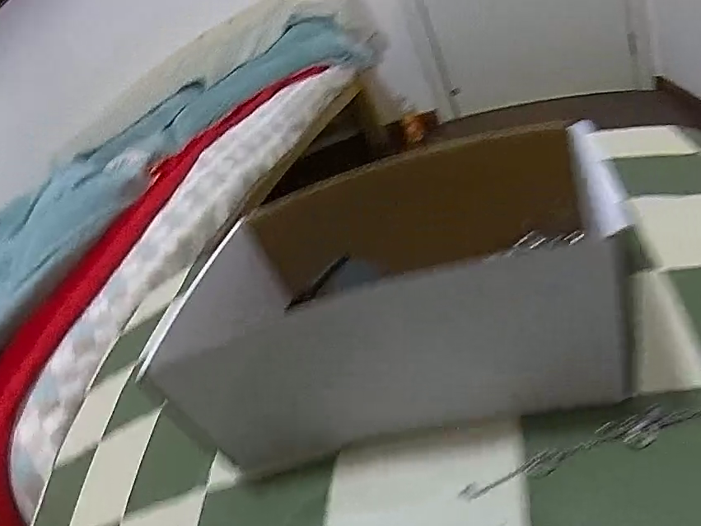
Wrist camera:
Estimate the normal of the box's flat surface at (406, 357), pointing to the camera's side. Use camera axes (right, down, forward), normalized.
(-0.19, 0.53, -0.83)
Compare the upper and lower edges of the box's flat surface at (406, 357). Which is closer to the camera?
the upper edge
